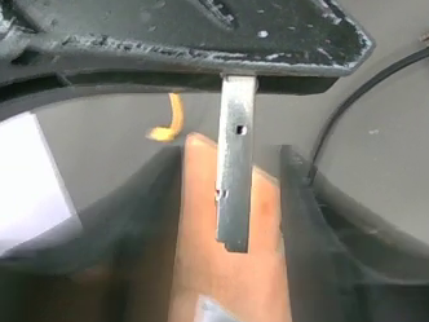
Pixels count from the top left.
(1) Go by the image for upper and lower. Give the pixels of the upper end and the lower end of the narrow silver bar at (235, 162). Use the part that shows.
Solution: (239, 76) and (231, 251)
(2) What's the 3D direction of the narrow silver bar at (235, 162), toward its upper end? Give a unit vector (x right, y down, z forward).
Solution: x=0.05, y=-1.00, z=0.02
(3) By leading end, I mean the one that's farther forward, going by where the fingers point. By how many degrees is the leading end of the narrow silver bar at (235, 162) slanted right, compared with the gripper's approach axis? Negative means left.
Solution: 3
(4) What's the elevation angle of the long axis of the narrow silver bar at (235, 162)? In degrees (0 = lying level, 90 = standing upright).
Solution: 17°.
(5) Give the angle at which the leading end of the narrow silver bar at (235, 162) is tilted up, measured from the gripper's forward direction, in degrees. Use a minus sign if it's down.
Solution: 32
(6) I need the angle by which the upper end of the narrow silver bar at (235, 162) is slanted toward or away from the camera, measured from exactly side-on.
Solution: Away by 1°.
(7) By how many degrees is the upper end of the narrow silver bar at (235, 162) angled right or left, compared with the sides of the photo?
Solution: Right by 3°.
